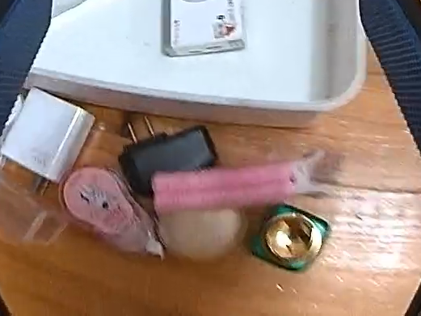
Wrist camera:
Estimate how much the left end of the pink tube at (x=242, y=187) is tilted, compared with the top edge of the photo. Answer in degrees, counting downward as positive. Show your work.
Ends: left (x=152, y=196); right (x=331, y=171)
Result: 8

